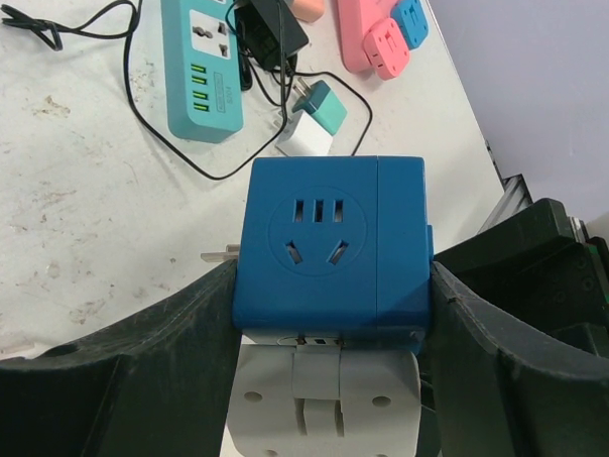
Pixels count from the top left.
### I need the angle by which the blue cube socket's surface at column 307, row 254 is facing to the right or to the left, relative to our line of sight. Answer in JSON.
{"direction": "left", "degrees": 8}

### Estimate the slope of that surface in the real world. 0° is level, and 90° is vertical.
50°

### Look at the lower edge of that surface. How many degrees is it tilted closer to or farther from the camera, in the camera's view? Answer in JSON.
{"direction": "closer", "degrees": 23}

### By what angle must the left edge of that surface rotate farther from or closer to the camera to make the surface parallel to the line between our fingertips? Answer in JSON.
{"turn": "closer", "degrees": 2}

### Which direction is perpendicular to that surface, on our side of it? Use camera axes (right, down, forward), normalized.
x=-0.13, y=-0.44, z=-0.89

